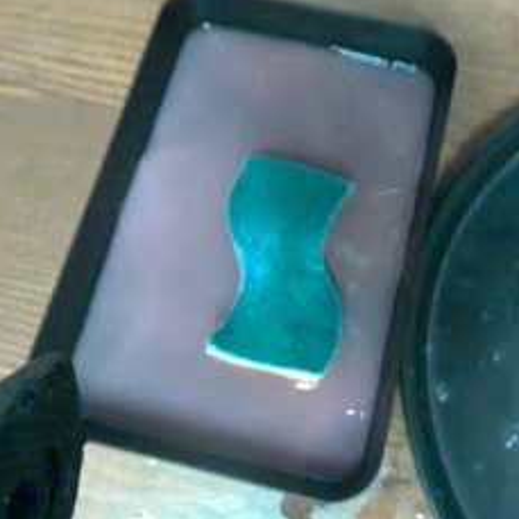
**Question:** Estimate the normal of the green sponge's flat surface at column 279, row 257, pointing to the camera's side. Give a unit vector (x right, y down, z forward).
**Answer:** [-0.12, -0.18, -0.98]

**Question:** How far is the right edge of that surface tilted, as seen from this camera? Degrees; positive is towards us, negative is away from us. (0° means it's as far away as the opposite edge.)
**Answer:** 5

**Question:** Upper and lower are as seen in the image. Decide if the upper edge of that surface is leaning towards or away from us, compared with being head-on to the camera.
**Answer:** away from us

